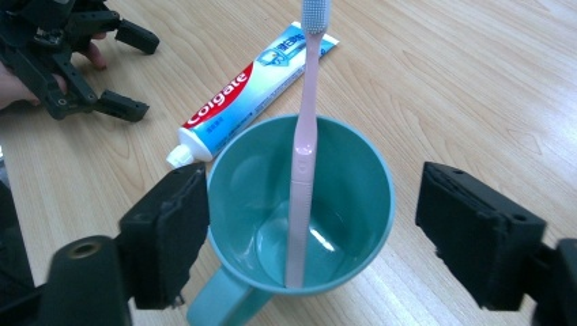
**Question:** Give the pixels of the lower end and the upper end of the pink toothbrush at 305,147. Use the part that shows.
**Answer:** 293,287 and 316,0

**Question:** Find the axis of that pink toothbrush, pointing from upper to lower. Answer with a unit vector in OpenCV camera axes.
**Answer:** [-0.05, 0.92, 0.38]

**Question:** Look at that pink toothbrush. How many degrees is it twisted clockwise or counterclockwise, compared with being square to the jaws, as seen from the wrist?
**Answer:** Clockwise by 3 degrees.

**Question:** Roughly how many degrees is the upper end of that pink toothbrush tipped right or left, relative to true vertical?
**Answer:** Right by 10 degrees.

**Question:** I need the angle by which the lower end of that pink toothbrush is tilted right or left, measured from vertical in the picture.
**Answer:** Left by 5 degrees.

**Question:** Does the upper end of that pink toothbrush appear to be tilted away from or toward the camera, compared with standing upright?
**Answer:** Away from the camera.

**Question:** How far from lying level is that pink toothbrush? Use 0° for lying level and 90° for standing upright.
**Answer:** 50 degrees.

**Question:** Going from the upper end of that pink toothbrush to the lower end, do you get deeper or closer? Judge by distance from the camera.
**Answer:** Deeper.

